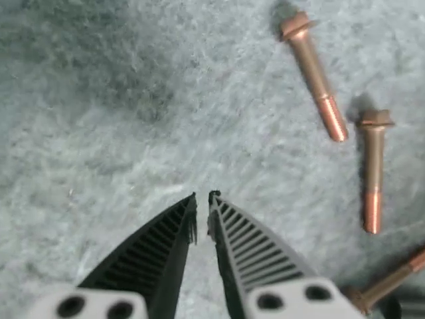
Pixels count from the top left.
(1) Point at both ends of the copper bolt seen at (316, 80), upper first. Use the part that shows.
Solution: (290, 16) and (341, 141)
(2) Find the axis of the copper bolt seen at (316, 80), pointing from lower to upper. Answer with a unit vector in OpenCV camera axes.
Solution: x=-0.45, y=-0.86, z=-0.22
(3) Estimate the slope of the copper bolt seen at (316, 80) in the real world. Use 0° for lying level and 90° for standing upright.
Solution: 5 degrees
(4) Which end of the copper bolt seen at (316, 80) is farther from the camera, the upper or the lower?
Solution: lower
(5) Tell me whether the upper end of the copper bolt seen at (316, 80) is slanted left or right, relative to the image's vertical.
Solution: left
